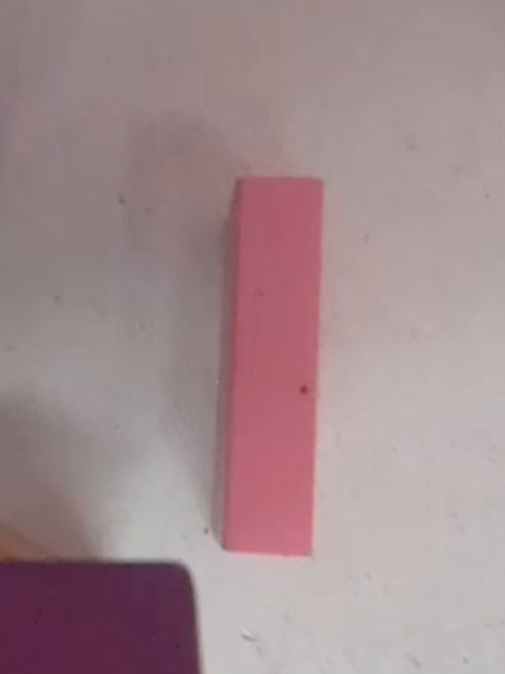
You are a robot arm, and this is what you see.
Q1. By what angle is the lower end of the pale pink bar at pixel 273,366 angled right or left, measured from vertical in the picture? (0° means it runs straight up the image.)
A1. 3 degrees left

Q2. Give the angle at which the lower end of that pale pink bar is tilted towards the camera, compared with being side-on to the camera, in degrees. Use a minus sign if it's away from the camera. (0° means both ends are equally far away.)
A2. 5

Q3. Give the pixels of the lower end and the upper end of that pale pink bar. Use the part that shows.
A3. 264,553 and 281,177

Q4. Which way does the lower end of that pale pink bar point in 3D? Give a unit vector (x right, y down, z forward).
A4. x=-0.04, y=0.99, z=-0.11

